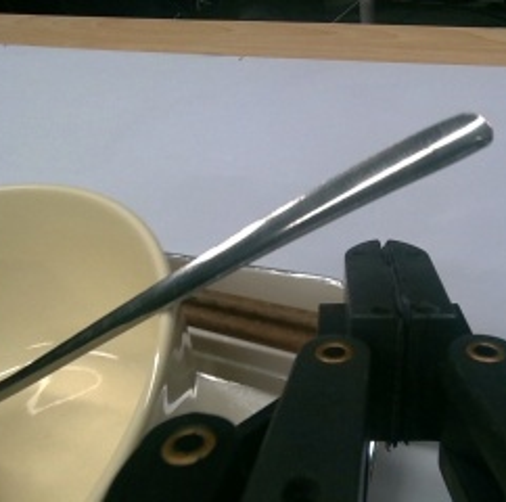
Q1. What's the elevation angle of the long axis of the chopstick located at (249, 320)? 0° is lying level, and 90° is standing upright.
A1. 7 degrees.

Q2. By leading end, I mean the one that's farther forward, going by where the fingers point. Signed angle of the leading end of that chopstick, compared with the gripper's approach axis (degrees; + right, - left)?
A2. -68

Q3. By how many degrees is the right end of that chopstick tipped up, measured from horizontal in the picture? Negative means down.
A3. -12

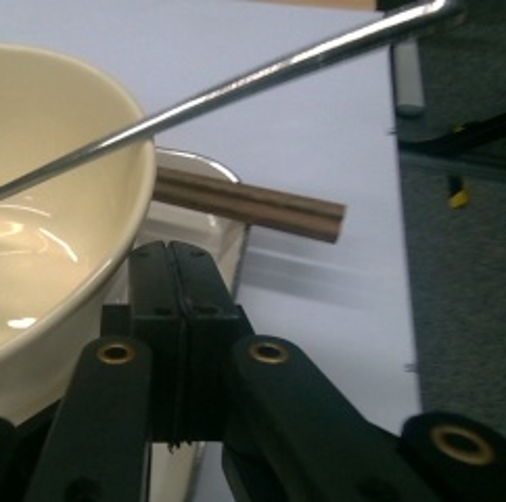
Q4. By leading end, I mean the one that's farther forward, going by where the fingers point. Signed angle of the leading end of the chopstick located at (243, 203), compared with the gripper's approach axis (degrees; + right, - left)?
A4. -69

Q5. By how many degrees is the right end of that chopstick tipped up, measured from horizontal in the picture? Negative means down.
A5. -13

